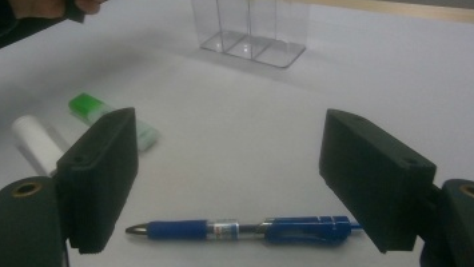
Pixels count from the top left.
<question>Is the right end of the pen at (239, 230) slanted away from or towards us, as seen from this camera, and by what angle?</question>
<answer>3° towards us</answer>
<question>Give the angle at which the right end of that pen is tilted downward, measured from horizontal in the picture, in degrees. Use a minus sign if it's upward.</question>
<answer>0</answer>
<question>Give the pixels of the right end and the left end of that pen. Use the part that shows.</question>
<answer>(361, 230) and (126, 230)</answer>
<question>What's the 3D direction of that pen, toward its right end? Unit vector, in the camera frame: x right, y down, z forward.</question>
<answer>[1.00, -0.05, -0.04]</answer>
